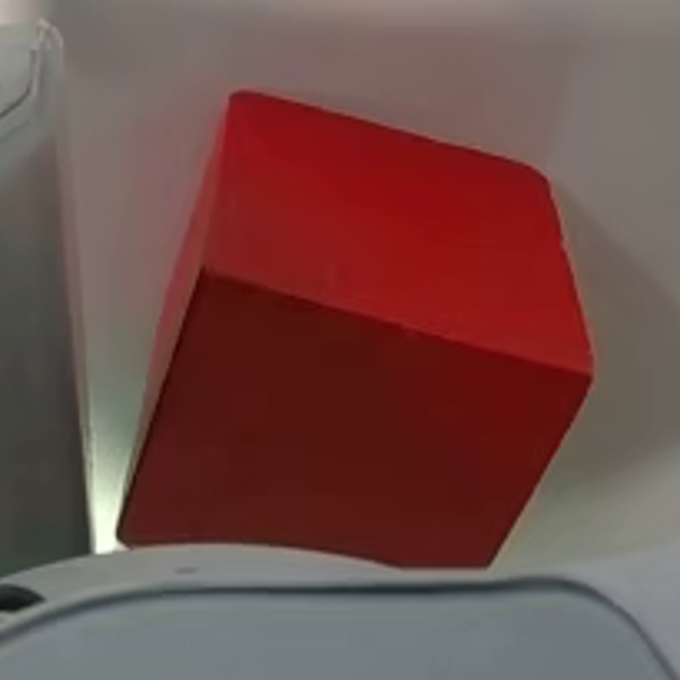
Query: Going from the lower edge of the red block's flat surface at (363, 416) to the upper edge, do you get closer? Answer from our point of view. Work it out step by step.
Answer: Normal (right, down, forward): [-0.05, 0.53, -0.85]
Result: Yes.
